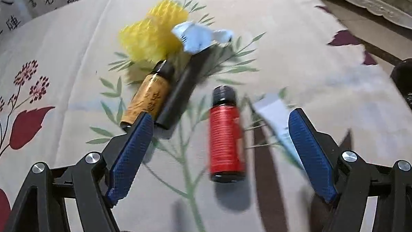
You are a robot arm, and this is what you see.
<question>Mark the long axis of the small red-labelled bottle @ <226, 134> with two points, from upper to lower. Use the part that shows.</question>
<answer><221, 85> and <230, 182></answer>
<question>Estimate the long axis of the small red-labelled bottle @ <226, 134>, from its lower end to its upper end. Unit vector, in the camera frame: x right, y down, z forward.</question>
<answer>x=-0.03, y=-0.87, z=0.50</answer>
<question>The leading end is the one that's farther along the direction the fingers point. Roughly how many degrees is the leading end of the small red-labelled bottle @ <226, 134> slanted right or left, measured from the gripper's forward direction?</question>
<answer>4 degrees left</answer>
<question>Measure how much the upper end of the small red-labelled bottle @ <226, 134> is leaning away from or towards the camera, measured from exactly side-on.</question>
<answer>26 degrees away</answer>
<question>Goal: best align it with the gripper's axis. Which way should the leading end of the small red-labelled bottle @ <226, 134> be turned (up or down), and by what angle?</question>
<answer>turn it 30 degrees down</answer>
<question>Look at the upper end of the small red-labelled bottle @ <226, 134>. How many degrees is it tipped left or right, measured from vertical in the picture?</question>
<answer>5 degrees left</answer>
